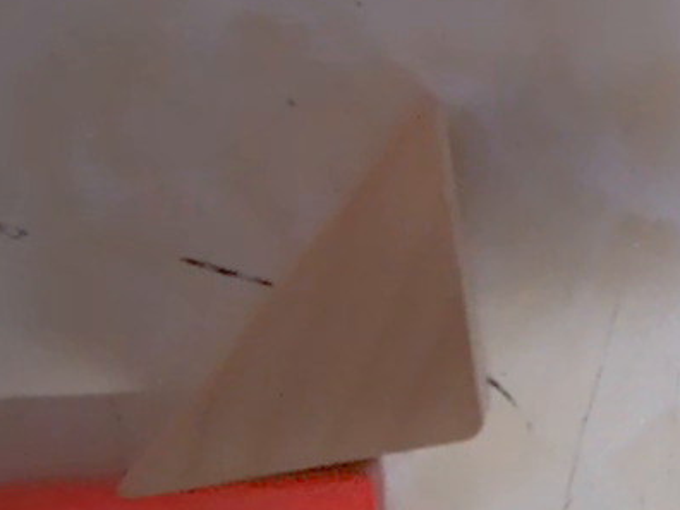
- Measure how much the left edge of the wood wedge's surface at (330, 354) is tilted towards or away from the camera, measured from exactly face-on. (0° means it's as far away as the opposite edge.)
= 9 degrees away
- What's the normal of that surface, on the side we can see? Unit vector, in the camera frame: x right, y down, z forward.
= (-0.15, -0.03, -0.99)
